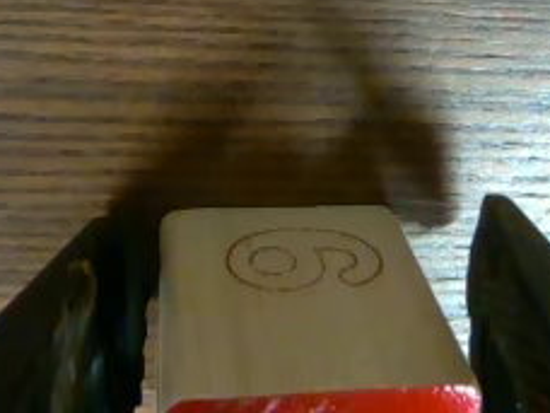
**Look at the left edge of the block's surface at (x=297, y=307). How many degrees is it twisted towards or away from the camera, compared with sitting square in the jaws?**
Towards by 2°

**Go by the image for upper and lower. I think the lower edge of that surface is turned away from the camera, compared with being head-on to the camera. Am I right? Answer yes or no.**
No

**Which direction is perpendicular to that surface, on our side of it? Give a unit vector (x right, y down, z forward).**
[0.04, -0.83, -0.56]

